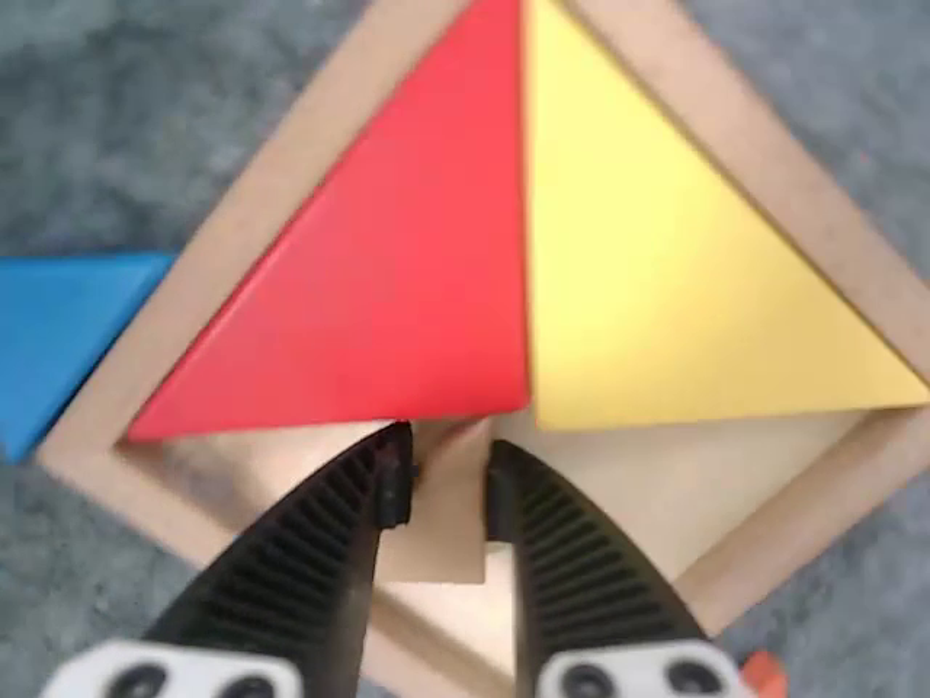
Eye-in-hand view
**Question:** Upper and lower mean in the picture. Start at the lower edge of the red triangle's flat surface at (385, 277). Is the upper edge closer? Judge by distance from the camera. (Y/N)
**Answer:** Y

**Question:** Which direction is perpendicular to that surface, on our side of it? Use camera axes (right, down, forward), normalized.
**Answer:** (0.01, 0.33, -0.94)

